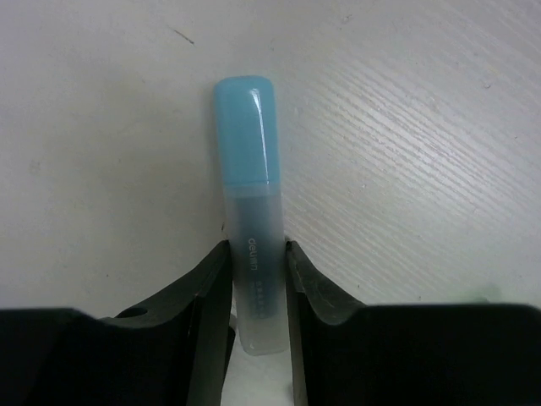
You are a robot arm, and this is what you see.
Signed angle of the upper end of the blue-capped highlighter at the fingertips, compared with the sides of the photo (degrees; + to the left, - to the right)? 5
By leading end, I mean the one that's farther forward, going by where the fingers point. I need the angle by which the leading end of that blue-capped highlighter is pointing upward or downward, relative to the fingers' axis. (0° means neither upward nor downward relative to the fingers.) Up by 51°.
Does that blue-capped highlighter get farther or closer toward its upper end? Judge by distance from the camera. Closer.
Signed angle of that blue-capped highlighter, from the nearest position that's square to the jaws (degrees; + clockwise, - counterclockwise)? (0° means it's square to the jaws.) -4
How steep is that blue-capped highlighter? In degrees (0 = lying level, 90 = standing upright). 0°.
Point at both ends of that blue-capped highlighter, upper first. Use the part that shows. (243, 76) and (265, 353)
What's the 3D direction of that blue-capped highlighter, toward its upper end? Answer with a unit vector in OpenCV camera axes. (-0.07, -0.98, -0.18)
